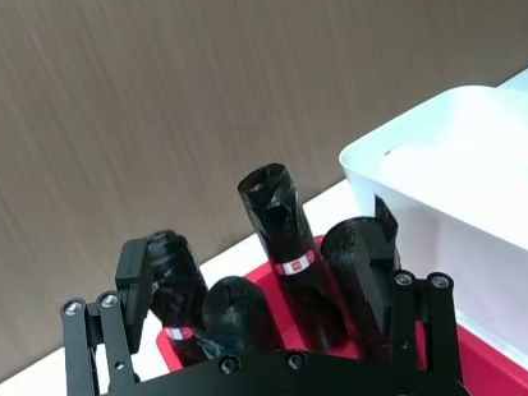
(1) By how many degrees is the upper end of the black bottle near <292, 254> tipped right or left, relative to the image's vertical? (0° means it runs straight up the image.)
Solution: Left by 21 degrees.
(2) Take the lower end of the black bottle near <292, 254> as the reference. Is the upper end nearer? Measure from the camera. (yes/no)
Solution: Yes.
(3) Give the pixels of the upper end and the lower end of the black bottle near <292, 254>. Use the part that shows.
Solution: <259, 168> and <329, 350>
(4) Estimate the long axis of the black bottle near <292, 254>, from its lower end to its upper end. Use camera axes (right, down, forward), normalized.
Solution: (-0.34, -0.86, -0.38)
